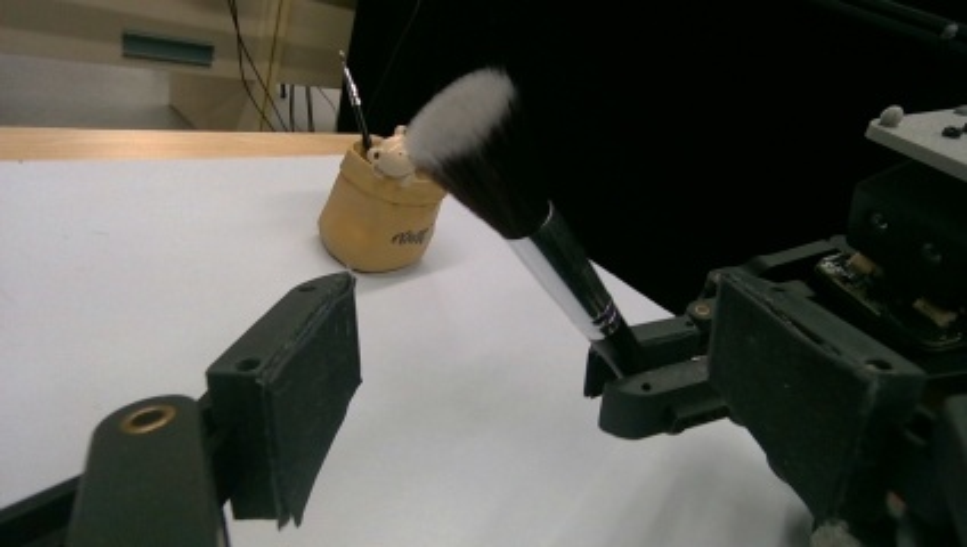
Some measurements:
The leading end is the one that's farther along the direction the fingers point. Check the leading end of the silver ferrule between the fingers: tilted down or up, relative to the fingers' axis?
down
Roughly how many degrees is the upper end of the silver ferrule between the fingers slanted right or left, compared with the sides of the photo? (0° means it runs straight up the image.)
left by 36 deg
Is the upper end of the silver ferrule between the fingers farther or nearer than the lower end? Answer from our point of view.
nearer
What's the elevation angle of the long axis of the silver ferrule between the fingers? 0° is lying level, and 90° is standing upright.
36 deg
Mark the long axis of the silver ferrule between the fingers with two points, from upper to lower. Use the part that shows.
(531,222) and (611,333)
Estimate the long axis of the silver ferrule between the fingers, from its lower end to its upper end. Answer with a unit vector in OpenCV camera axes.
x=-0.50, y=-0.53, z=-0.68
